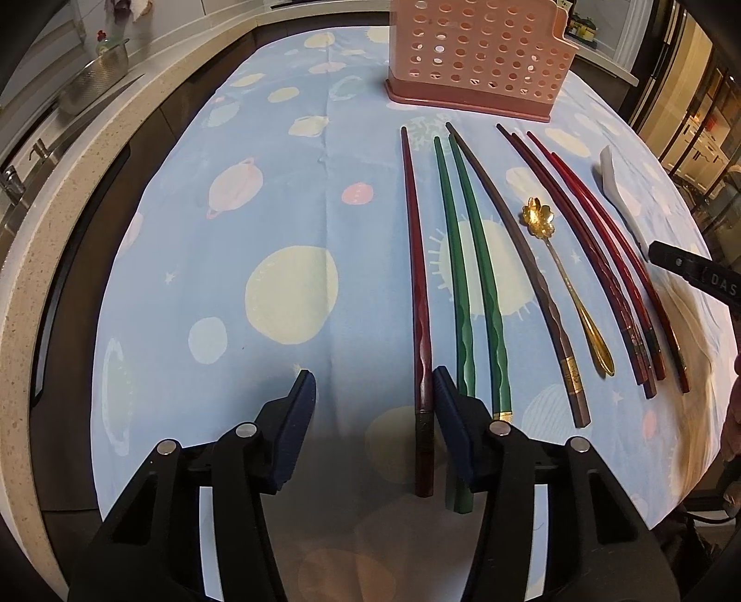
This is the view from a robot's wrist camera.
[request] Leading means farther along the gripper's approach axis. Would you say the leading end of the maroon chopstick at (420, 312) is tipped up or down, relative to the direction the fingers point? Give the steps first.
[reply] Ends: upper (403, 127); lower (423, 497)
Axis, lower to upper (right, down, forward): x=0.01, y=-0.92, z=0.40
Fingers: x=-0.01, y=-0.27, z=0.96
Result: Up
